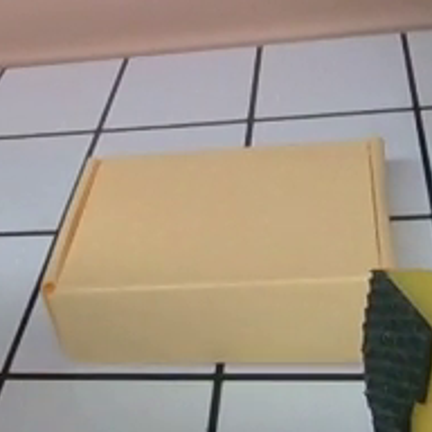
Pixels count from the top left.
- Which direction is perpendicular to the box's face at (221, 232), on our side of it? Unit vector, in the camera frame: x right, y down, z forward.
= x=-0.17, y=-0.77, z=-0.61
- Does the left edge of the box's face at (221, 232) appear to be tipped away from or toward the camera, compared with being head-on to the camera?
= away
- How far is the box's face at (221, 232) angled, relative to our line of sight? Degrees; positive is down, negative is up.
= -51
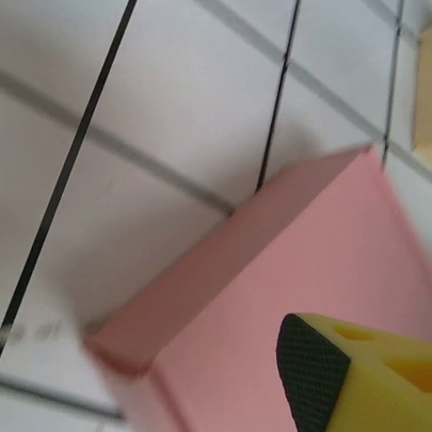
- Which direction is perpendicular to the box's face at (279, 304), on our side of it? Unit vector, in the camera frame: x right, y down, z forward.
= x=0.69, y=-0.06, z=-0.72
